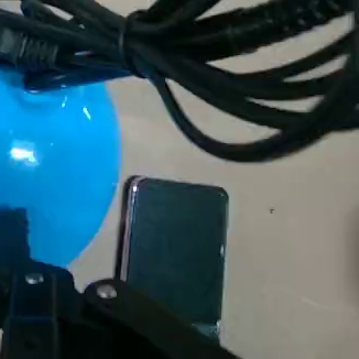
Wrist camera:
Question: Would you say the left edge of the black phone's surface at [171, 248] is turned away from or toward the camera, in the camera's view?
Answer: toward the camera

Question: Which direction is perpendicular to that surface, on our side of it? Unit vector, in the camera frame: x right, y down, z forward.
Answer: x=0.67, y=0.06, z=-0.74

